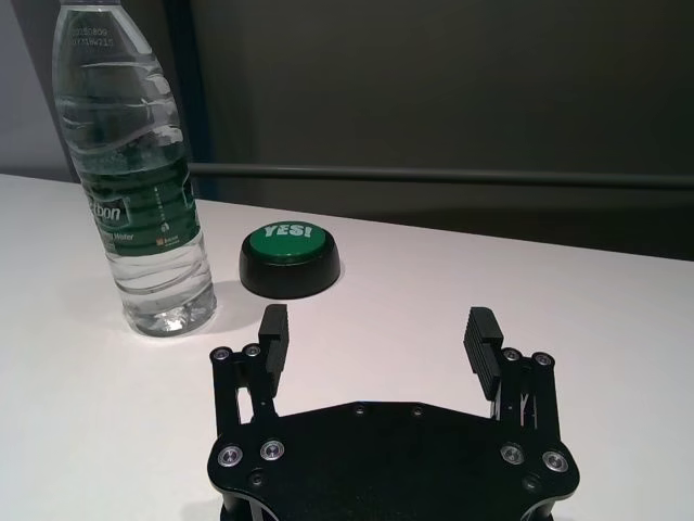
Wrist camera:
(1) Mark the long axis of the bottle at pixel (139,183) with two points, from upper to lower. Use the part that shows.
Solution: (89,0) and (180,333)
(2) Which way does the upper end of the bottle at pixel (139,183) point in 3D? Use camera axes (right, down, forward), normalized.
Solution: (-0.02, -0.87, -0.50)
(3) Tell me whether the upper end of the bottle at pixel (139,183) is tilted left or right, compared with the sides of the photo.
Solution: Left.
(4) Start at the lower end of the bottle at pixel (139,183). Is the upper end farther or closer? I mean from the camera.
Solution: Closer.
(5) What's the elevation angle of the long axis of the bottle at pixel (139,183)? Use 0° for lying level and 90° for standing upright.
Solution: 89°.
